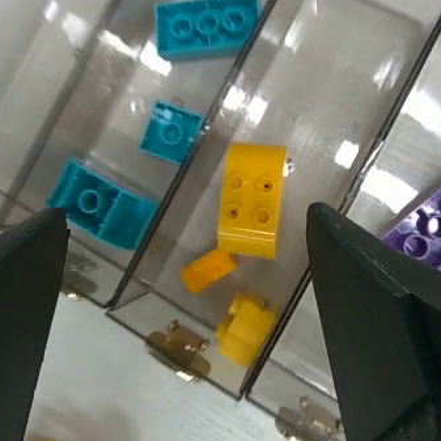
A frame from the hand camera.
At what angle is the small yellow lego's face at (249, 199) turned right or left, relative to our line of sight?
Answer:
7 degrees left.
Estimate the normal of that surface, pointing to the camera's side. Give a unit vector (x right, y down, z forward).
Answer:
[-0.18, 0.01, -0.98]
